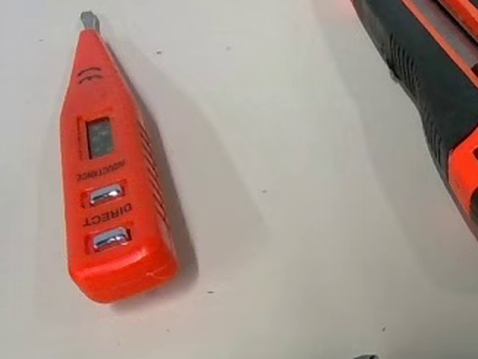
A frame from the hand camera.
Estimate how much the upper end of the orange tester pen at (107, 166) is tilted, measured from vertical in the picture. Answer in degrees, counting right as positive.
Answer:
-7
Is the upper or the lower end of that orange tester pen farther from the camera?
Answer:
upper
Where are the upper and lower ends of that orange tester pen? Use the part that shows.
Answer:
(89, 12) and (123, 301)
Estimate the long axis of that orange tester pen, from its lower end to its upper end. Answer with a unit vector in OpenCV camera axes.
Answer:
x=-0.15, y=-0.56, z=0.82
